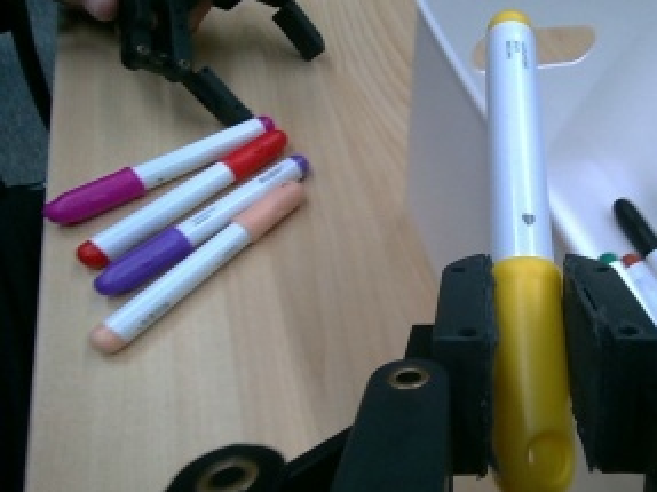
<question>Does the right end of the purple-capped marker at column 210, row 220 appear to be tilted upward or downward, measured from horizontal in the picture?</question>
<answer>Up</answer>
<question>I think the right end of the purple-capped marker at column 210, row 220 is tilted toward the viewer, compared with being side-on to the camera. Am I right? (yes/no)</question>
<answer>No</answer>
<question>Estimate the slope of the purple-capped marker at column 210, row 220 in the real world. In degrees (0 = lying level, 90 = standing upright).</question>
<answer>1°</answer>
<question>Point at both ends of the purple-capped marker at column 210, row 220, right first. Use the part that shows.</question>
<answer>column 303, row 156 and column 101, row 293</answer>
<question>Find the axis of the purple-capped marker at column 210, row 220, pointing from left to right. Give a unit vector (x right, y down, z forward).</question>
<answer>x=0.69, y=-0.61, z=0.39</answer>
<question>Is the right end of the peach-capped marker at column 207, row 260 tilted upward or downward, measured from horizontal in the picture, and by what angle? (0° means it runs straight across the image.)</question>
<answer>Up by 39°</answer>
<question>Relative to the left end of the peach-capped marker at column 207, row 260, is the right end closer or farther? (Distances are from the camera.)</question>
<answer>Farther</answer>
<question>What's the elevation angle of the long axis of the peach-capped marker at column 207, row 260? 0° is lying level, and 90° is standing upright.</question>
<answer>1°</answer>
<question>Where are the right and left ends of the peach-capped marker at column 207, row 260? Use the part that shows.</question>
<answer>column 300, row 185 and column 97, row 348</answer>
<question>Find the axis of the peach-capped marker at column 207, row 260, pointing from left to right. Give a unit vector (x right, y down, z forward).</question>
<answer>x=0.64, y=-0.63, z=0.44</answer>
